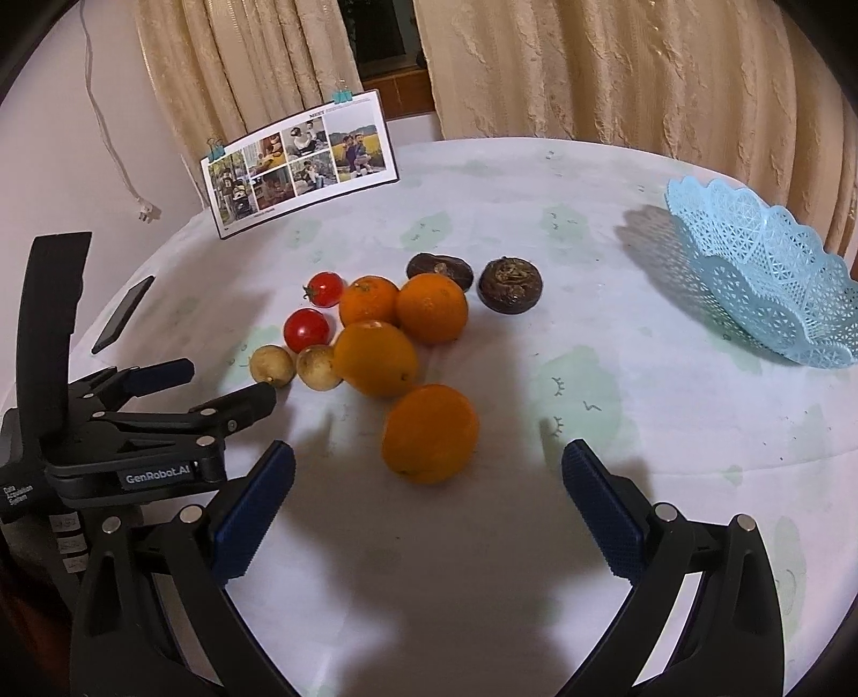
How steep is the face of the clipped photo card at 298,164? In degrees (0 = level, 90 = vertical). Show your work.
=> Normal (right, down, forward): x=0.05, y=0.47, z=-0.88
Up: x=-0.18, y=-0.67, z=-0.72
Result: 72°
